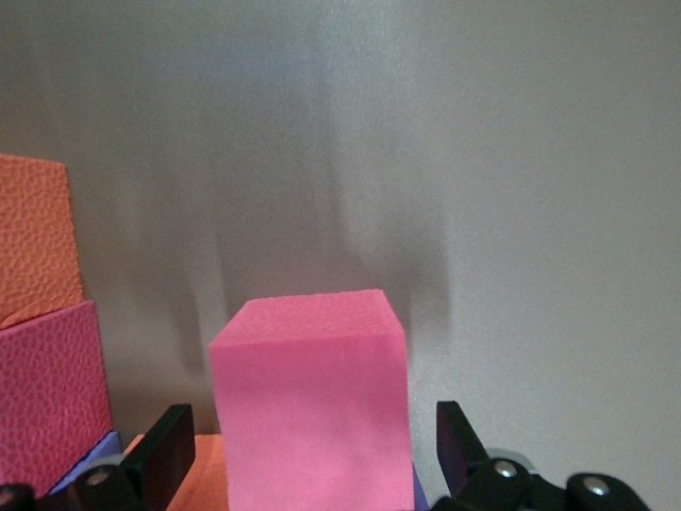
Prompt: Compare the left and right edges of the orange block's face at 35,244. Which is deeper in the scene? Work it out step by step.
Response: Normal (right, down, forward): (0.99, -0.10, -0.01)
Result: The right edge

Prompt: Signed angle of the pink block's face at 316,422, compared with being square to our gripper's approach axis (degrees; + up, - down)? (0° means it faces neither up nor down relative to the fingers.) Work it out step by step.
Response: Normal (right, down, forward): (0.03, 0.11, -0.99)
Fingers: (0.00, -0.11, 0.99)
Result: 0

